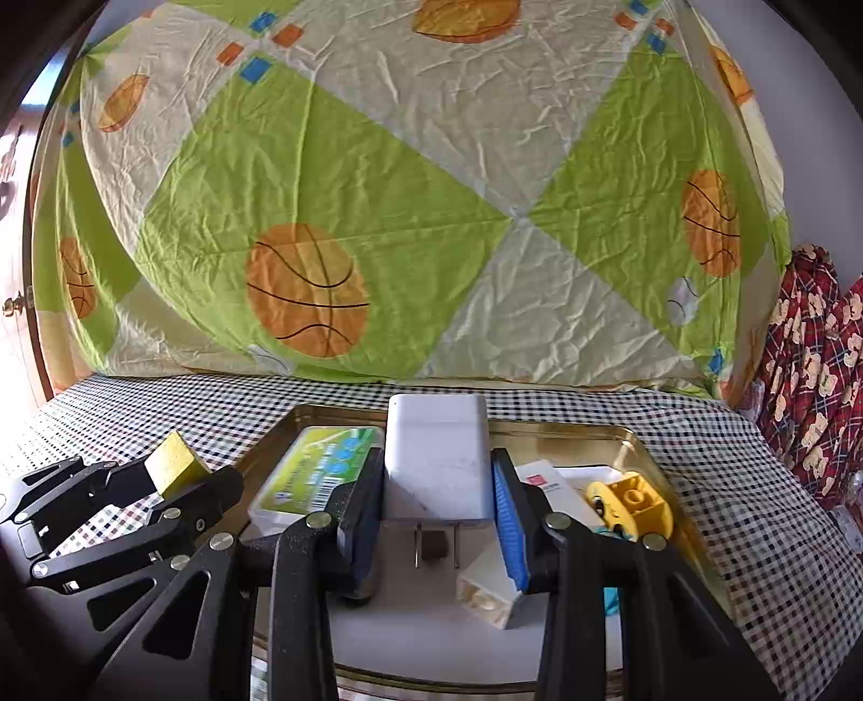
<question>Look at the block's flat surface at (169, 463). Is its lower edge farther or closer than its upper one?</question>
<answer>closer</answer>
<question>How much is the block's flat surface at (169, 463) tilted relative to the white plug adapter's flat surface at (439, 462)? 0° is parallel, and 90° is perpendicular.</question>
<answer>12 deg</answer>
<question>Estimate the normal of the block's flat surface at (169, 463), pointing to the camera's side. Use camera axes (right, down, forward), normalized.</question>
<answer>[-0.05, -0.76, -0.64]</answer>
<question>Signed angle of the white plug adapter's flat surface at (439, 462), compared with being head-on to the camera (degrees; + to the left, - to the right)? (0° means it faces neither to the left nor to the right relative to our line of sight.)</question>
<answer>0</answer>
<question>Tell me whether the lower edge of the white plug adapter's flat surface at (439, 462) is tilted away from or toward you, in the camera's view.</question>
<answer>toward</answer>
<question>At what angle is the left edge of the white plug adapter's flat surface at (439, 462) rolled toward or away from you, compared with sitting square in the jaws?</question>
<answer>1 deg away</answer>
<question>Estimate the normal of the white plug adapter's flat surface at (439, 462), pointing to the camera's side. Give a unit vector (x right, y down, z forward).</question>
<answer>[-0.02, -0.61, -0.79]</answer>
